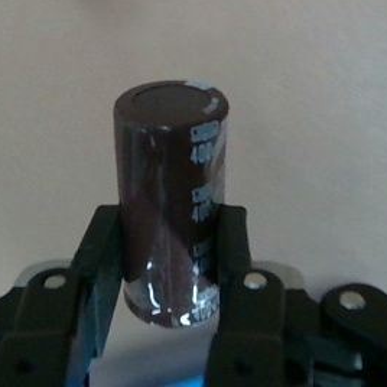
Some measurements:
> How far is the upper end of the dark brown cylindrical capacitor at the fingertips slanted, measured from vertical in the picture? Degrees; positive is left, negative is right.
-1
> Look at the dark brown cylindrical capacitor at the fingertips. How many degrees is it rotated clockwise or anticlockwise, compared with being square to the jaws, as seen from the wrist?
clockwise by 3°
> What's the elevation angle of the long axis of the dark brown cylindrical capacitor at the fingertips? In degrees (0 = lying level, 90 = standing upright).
5°
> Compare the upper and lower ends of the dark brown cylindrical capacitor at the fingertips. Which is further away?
the lower end
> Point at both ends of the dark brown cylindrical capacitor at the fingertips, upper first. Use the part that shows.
(174, 81) and (168, 327)
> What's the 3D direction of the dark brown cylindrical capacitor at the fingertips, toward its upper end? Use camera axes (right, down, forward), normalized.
(0.03, -0.87, -0.50)
